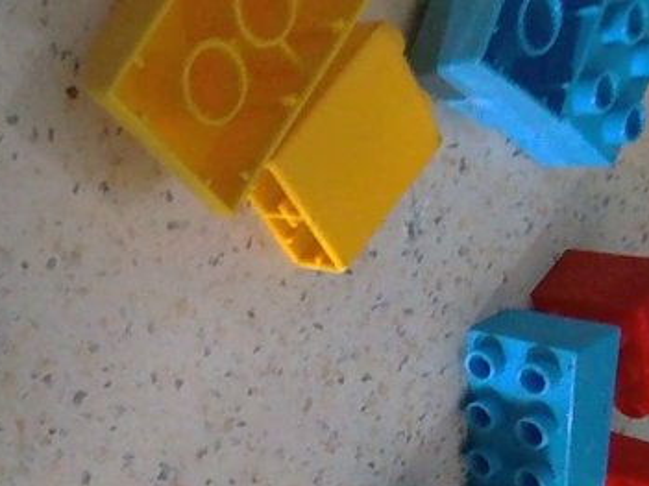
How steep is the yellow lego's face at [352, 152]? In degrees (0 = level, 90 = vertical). 0 degrees
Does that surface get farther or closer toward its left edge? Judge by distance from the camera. Closer
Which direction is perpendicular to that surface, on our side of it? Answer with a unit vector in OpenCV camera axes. x=0.68, y=0.10, z=-0.72
